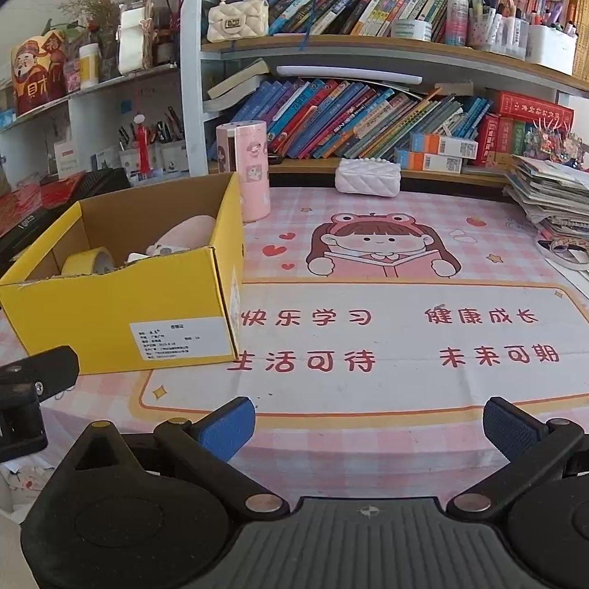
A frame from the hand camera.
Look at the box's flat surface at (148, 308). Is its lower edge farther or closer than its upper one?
Farther
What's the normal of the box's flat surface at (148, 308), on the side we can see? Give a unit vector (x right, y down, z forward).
x=0.09, y=0.57, z=-0.82
